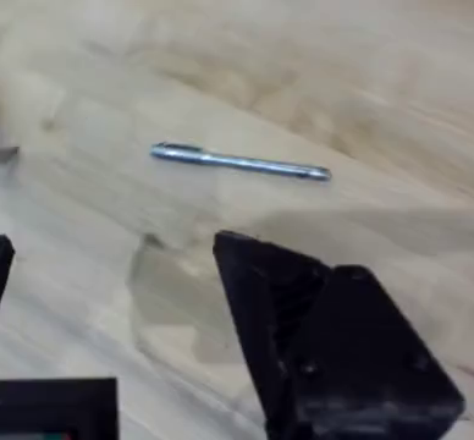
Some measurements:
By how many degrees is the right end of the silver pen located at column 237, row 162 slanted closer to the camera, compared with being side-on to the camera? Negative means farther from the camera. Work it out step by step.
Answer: Ends: right column 331, row 176; left column 151, row 149
Axis, left to right (right, down, forward): [0.98, 0.18, 0.00]
Result: 1
